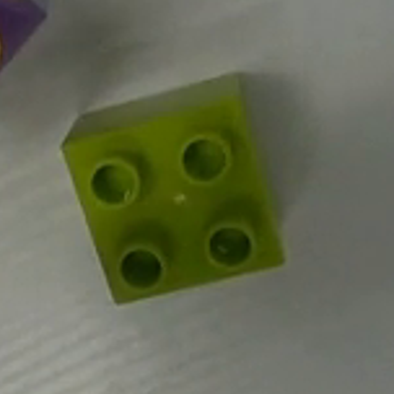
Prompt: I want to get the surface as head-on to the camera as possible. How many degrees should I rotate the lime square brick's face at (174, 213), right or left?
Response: Turn it right by 2°.

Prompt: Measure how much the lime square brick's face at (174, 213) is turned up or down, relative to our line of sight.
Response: Down by 19°.

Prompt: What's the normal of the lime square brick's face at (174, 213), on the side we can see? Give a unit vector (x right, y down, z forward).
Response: [-0.01, 0.31, -0.95]

